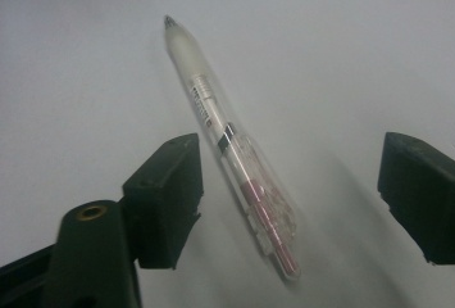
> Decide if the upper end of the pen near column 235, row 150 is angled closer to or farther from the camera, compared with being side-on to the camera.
farther
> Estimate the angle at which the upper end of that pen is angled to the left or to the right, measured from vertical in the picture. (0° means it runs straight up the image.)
28° left
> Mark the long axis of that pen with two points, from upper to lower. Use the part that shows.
column 164, row 17 and column 302, row 275
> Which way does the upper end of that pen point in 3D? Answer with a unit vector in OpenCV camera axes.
[-0.40, -0.78, 0.49]
